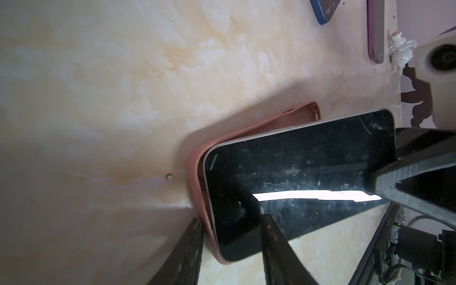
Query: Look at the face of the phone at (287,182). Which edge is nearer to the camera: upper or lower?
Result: Upper.
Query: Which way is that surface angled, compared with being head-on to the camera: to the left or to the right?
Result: Right.
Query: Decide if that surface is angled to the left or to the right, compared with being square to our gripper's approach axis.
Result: Right.
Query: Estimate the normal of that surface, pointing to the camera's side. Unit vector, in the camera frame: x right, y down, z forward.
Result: x=0.26, y=0.10, z=-0.96
